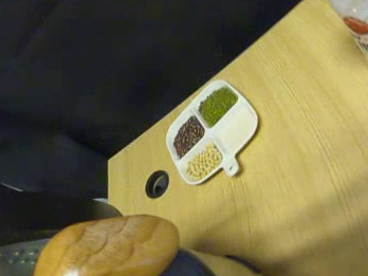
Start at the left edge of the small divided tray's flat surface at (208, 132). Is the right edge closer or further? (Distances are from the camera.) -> Closer.
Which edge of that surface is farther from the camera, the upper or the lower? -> Upper.
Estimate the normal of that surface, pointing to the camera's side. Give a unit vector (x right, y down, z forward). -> (-0.66, -0.39, -0.64)
